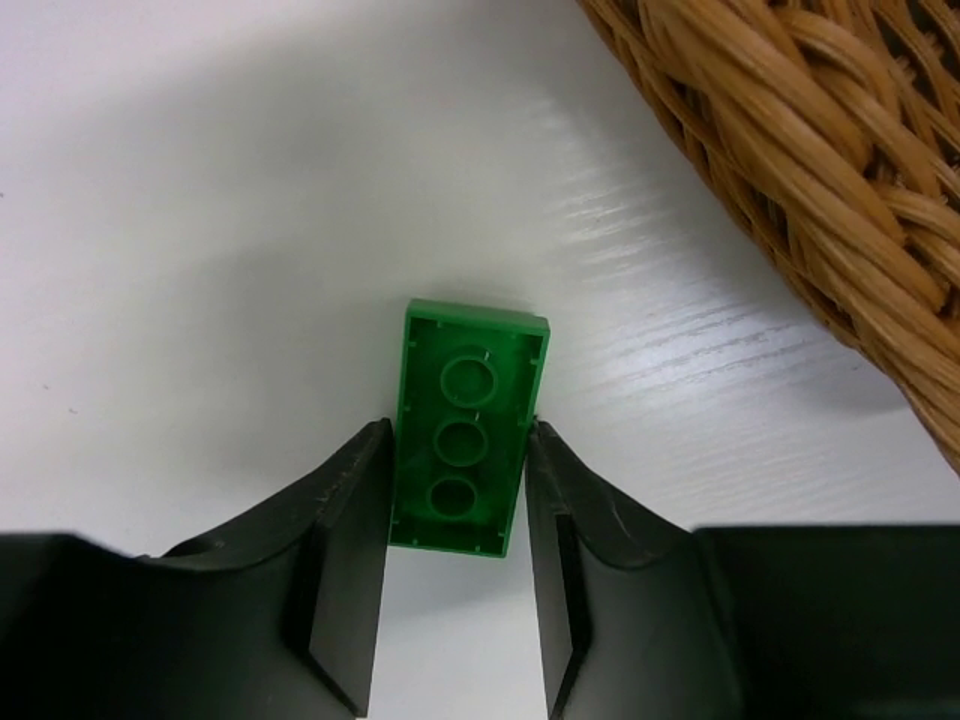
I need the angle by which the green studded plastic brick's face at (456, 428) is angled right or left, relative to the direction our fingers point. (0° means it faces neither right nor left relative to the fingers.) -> 1° left
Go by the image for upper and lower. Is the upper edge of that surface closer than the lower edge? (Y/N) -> Y
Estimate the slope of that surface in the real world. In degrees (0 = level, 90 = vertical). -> 0°
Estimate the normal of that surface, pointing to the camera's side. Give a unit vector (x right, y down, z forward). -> x=-0.01, y=0.37, z=-0.93
